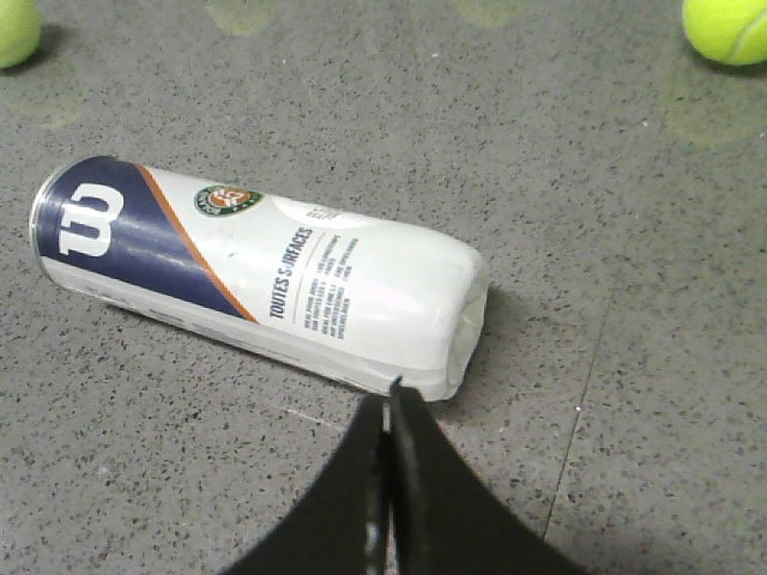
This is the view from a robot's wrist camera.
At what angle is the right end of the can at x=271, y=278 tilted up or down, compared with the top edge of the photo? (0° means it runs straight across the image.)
17° down
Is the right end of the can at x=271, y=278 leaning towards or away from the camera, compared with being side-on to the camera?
Towards
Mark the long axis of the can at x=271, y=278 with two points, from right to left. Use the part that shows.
x=477, y=342 and x=33, y=205
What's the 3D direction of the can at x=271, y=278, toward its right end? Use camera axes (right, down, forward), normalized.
[0.91, 0.27, -0.31]
